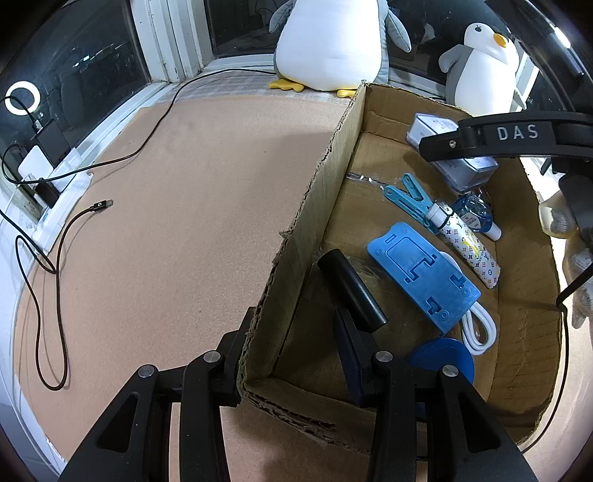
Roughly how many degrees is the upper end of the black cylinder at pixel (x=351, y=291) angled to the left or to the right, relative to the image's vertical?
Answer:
34 deg to the left
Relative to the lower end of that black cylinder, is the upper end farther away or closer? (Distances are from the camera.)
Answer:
Farther away
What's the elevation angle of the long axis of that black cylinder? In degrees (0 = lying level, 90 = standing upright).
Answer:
1 deg
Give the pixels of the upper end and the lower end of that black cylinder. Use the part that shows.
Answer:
(x=326, y=253) and (x=377, y=329)
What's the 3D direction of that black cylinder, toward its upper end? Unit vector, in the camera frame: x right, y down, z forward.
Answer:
(-0.48, -0.74, 0.46)
